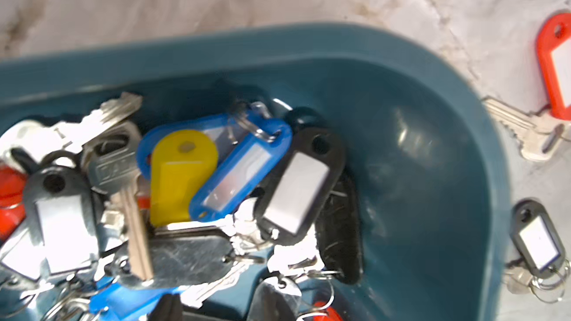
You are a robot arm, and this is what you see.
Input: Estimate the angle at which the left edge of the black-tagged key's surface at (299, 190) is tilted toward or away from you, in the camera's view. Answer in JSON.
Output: {"direction": "toward", "degrees": 3}
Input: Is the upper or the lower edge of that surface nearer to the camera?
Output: Upper
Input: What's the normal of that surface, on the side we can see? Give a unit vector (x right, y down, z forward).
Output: [0.01, 0.25, -0.97]
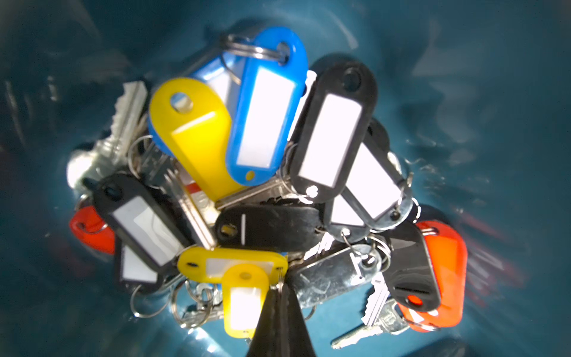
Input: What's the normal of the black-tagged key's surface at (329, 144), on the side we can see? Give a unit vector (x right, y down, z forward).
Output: [-0.01, 0.27, -0.96]
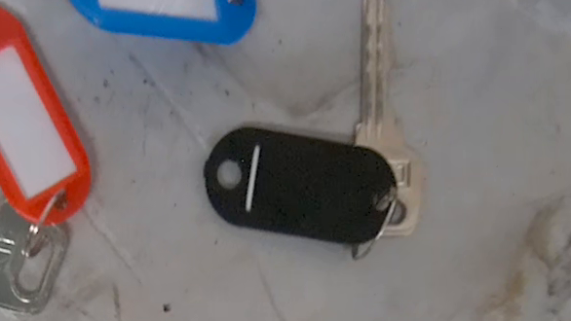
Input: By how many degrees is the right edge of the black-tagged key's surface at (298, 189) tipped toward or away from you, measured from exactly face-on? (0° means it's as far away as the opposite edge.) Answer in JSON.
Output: {"direction": "away", "degrees": 11}
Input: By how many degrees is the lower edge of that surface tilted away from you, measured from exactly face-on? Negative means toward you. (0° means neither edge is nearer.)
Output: -14
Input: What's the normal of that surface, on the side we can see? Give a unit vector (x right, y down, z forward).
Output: [0.17, -0.27, -0.95]
